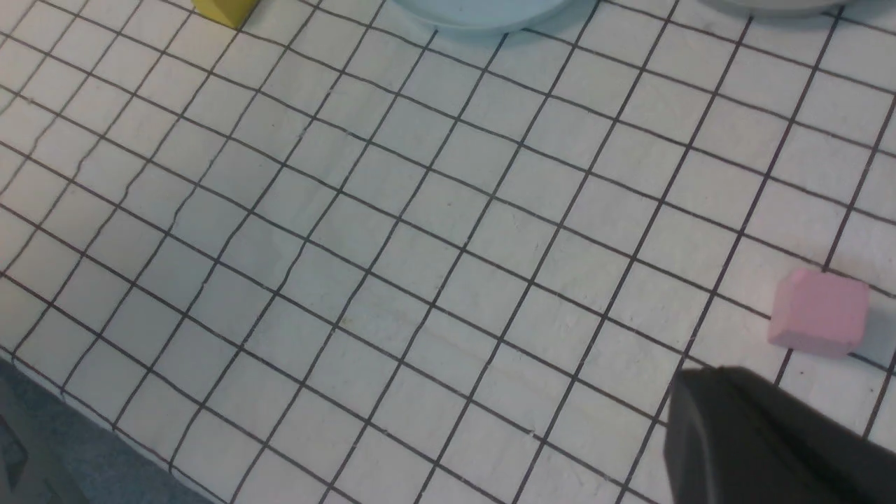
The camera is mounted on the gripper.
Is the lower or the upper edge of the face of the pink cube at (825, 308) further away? Upper.
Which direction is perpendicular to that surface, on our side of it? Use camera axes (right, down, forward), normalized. x=-0.21, y=-0.32, z=-0.92
